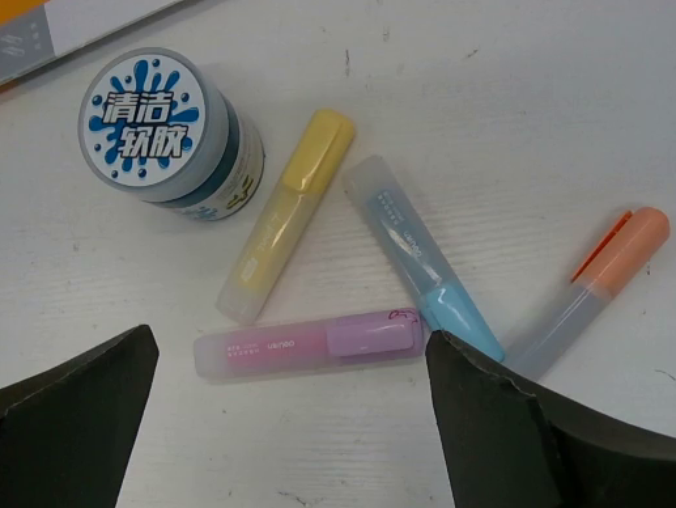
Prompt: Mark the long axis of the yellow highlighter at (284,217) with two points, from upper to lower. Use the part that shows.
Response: (340,113) and (230,318)

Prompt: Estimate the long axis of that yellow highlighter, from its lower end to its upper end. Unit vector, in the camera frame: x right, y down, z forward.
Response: [0.48, -0.87, -0.04]

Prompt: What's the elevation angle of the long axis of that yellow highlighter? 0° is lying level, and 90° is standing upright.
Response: 3 degrees

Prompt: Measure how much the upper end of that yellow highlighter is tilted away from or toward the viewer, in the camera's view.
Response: toward by 2 degrees

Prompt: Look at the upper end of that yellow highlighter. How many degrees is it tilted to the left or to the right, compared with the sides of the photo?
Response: right by 28 degrees

